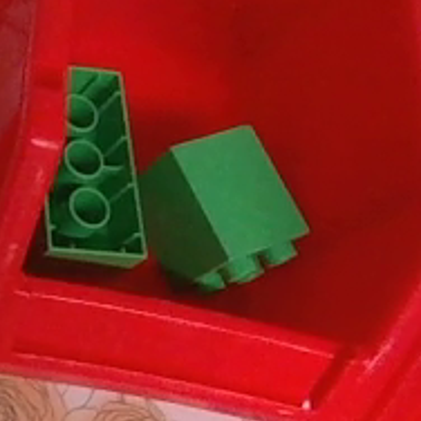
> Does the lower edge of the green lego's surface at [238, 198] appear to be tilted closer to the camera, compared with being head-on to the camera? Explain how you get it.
Normal (right, down, forward): [0.50, -0.39, -0.77]
Result: yes
